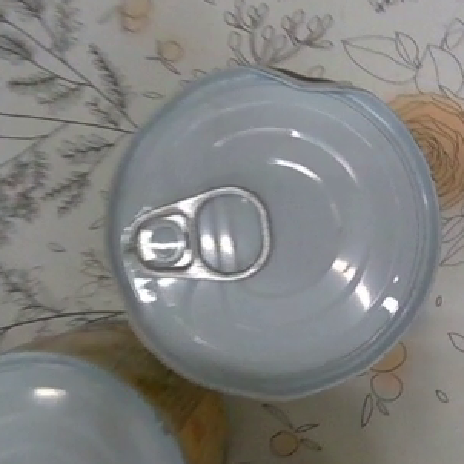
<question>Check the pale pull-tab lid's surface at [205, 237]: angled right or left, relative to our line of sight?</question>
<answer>left</answer>
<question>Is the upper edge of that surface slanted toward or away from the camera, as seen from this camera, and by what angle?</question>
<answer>2° away</answer>
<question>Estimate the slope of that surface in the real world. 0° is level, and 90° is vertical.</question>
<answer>1°</answer>
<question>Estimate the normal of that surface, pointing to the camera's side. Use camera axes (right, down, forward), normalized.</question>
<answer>(-0.10, -0.04, -0.99)</answer>
